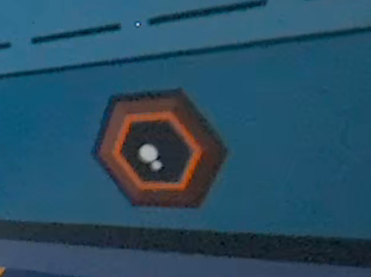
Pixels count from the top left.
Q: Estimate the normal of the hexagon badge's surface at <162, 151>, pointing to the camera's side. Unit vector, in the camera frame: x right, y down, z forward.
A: x=-0.58, y=0.52, z=-0.63
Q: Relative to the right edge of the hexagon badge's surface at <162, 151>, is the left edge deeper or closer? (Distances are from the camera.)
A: Deeper.
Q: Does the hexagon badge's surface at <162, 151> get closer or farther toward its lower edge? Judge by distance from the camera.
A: Farther.
